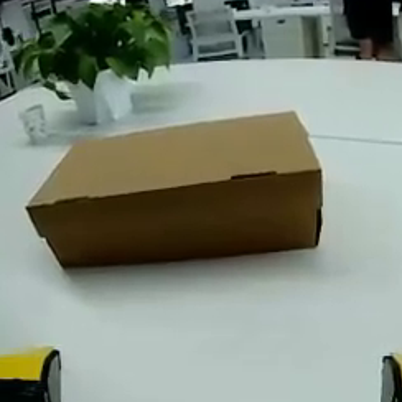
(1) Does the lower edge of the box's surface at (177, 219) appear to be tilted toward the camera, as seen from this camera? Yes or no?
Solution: no
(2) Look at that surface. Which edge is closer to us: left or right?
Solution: right
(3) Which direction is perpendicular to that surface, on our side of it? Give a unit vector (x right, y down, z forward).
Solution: (-0.07, 0.58, -0.81)
